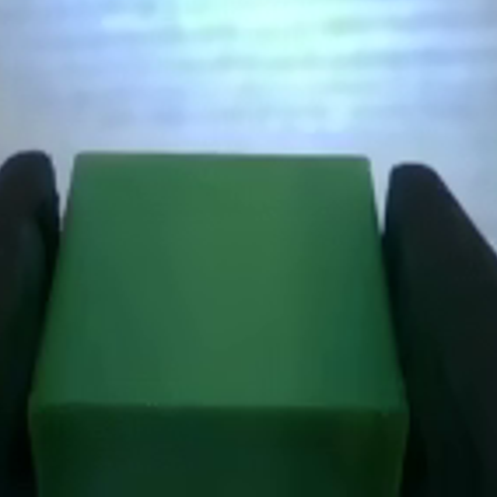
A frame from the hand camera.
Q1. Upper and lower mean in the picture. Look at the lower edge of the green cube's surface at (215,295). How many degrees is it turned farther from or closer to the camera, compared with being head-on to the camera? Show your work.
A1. Normal (right, down, forward): x=0.02, y=-0.67, z=-0.74
Result: Closer by 40°.

